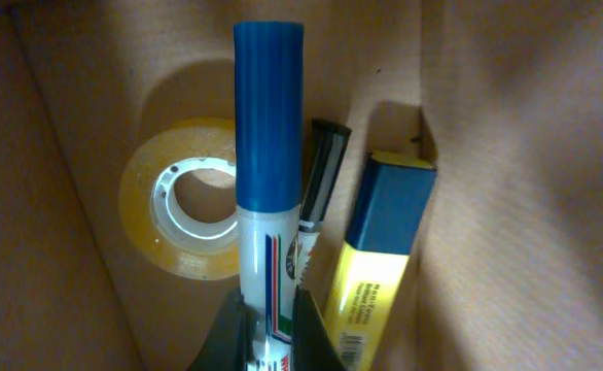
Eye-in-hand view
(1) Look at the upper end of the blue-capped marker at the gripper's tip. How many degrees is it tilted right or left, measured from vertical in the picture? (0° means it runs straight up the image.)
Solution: 0°
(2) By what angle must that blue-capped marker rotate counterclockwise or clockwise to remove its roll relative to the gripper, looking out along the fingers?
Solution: 0°
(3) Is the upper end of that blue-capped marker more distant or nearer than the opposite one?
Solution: Nearer
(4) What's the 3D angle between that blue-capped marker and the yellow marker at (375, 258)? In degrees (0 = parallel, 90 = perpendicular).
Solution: 12°
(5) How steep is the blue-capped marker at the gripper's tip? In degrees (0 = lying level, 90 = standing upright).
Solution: 7°
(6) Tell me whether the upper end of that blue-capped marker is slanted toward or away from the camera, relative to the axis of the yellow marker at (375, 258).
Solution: Away
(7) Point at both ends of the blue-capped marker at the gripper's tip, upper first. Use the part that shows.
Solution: (271, 21) and (268, 369)
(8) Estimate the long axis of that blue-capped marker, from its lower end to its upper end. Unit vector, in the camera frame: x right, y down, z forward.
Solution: [0.03, -0.98, -0.21]
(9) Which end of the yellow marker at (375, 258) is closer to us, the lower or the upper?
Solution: Upper
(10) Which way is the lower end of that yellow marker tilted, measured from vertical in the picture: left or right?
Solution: Left
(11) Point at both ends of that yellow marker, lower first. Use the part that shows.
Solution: (343, 367) and (404, 155)
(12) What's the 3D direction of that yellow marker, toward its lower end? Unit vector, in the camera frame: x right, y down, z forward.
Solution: [-0.15, 0.92, 0.37]
